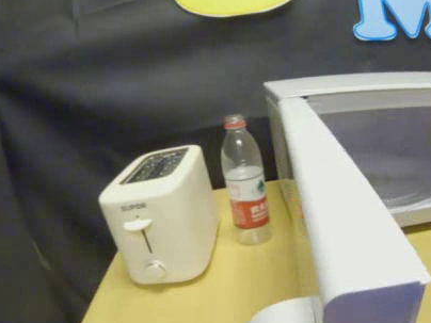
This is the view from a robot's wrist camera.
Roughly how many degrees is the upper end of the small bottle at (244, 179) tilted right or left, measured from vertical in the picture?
11 deg left

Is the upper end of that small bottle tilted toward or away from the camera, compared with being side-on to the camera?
toward the camera

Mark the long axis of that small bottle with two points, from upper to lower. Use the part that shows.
(231, 115) and (256, 244)

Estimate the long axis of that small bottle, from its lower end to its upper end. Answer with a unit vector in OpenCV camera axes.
(-0.18, -0.98, -0.08)

